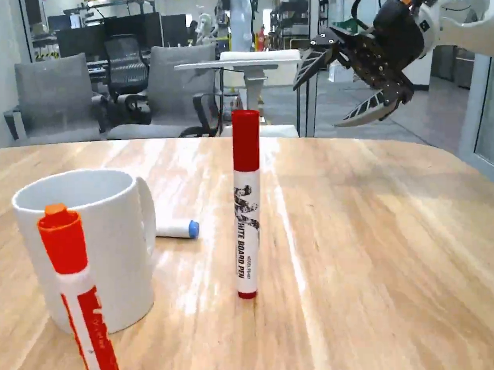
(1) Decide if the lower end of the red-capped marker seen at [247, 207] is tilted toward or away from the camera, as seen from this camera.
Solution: away from the camera
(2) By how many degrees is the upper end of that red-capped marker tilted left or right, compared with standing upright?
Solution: 0°
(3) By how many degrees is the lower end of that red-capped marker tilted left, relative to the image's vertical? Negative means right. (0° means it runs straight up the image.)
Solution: 0
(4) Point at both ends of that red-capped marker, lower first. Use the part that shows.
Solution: [247, 298] and [246, 109]
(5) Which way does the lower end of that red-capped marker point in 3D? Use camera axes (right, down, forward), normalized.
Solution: (0.02, 0.95, 0.30)
